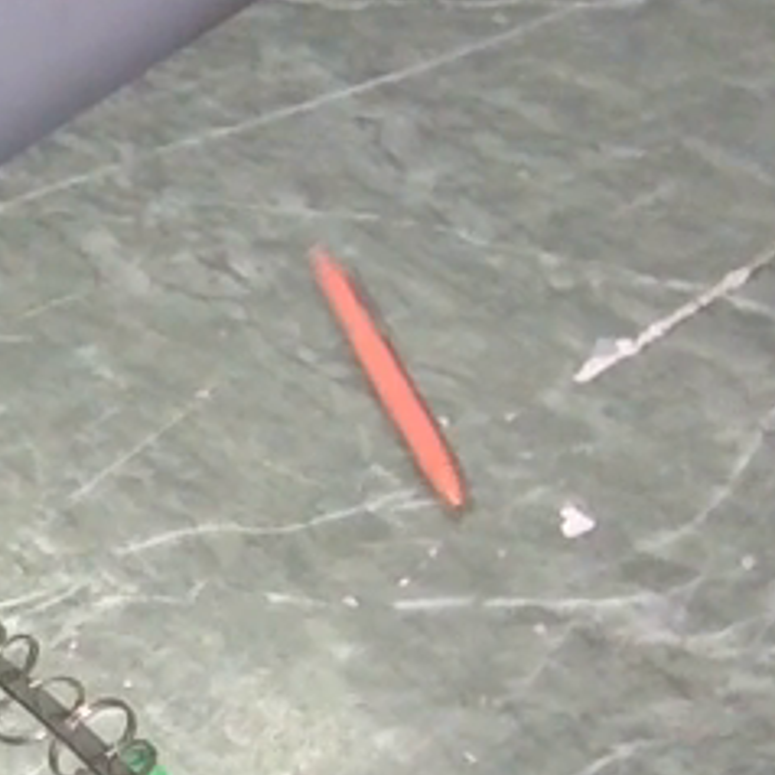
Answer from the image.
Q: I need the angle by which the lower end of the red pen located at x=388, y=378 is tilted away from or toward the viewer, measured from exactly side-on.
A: toward by 39 degrees
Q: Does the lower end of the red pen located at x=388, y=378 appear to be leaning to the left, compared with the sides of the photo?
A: nope
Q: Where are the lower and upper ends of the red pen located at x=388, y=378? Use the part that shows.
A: x=462, y=508 and x=314, y=248
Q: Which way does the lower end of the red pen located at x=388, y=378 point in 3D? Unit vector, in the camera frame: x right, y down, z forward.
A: x=0.38, y=0.69, z=-0.62
